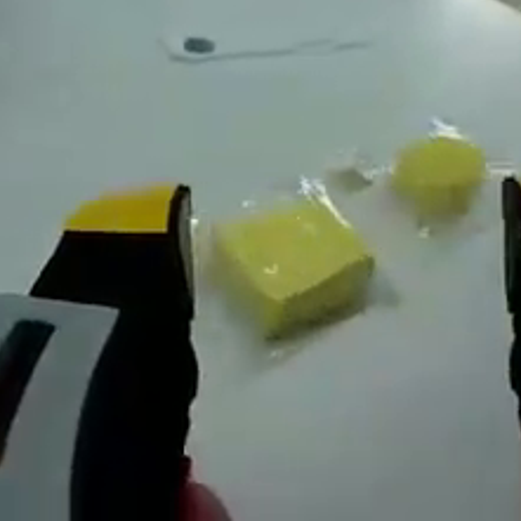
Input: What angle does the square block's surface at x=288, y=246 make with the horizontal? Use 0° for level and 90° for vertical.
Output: 2°
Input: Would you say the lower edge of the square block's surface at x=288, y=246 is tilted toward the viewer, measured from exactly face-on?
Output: yes
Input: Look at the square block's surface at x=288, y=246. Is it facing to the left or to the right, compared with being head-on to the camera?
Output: right
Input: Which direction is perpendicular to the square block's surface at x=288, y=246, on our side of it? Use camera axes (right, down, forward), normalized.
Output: (0.09, -0.63, -0.78)
